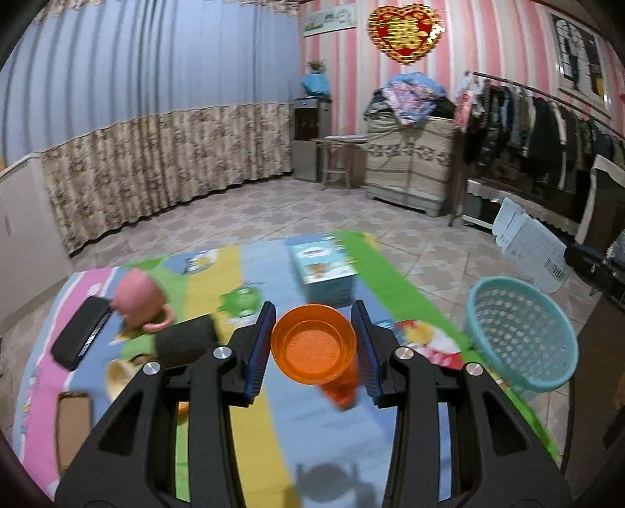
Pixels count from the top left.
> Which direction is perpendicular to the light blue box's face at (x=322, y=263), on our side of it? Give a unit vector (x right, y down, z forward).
(-0.01, -0.85, -0.52)
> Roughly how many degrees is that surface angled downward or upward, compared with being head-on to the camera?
56 degrees up
